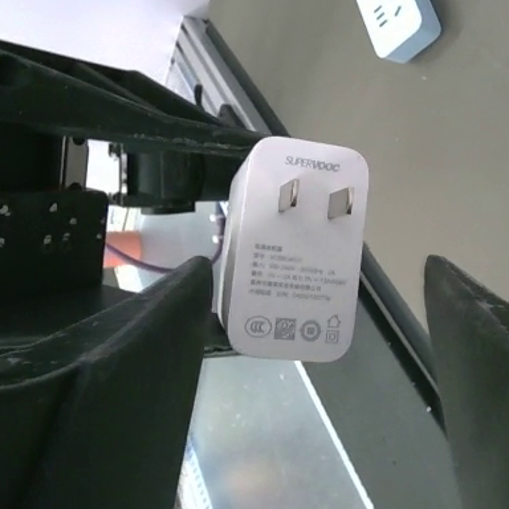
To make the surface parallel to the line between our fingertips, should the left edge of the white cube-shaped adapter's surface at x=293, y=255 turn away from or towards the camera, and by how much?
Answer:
turn it 11 deg away from the camera
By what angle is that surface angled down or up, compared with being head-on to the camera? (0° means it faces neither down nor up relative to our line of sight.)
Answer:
0 deg
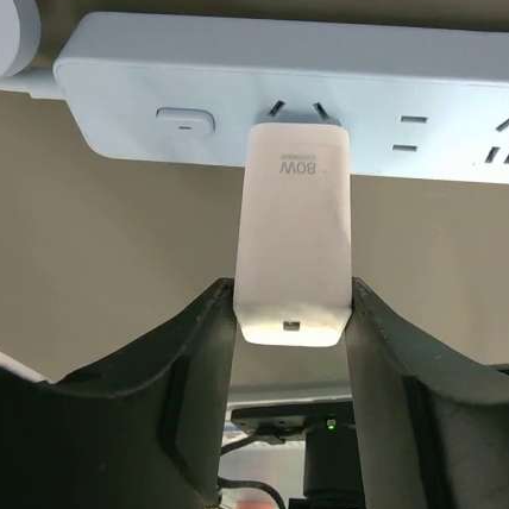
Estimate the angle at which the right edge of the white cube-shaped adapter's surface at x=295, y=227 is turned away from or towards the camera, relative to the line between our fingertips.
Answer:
0 deg
